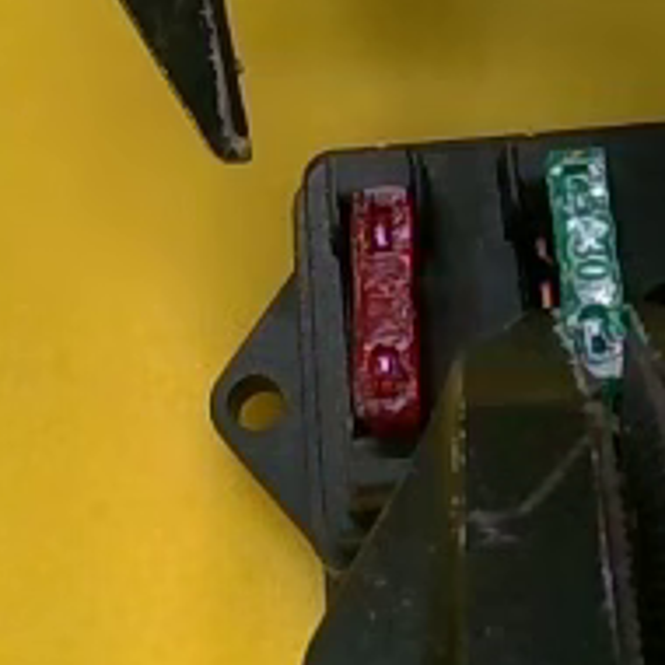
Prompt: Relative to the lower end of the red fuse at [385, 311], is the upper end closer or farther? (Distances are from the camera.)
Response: farther

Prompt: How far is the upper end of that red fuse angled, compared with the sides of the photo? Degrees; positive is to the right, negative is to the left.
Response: 0

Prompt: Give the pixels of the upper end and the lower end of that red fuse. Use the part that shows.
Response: [385, 187] and [384, 436]

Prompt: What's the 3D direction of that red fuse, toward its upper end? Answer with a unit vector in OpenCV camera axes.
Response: (0.01, -0.97, 0.26)

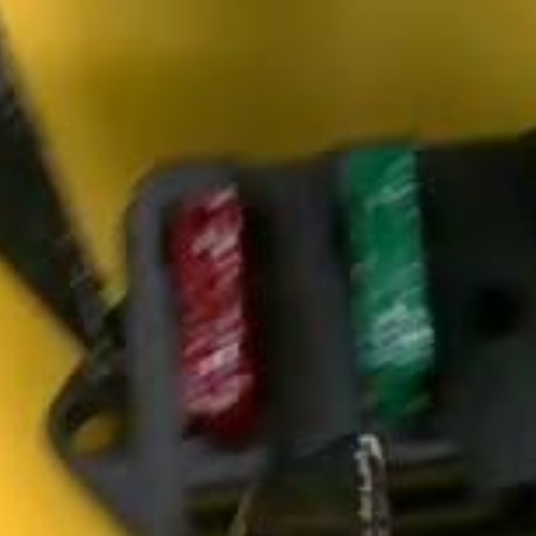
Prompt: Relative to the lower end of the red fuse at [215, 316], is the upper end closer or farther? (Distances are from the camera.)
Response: farther

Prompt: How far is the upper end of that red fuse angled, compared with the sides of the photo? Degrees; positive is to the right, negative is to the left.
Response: -7

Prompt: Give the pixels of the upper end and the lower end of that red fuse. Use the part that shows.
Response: [200, 191] and [229, 440]

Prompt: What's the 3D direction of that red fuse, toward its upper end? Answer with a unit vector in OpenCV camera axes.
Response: (-0.12, -0.94, 0.31)

